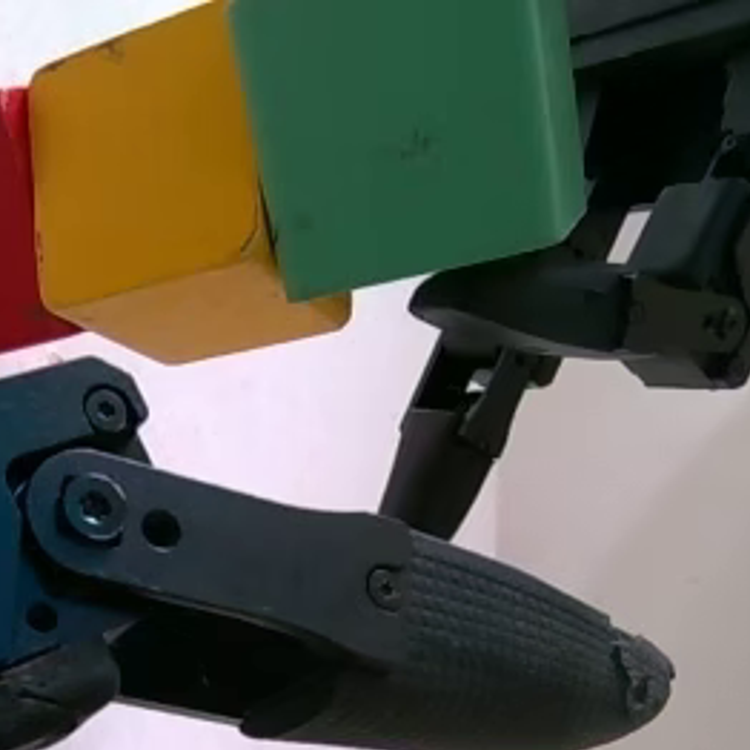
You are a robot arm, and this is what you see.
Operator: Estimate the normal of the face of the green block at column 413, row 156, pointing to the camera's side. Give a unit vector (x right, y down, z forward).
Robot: (-0.20, 0.29, -0.94)
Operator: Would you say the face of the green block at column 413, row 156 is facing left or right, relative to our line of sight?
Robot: Left.
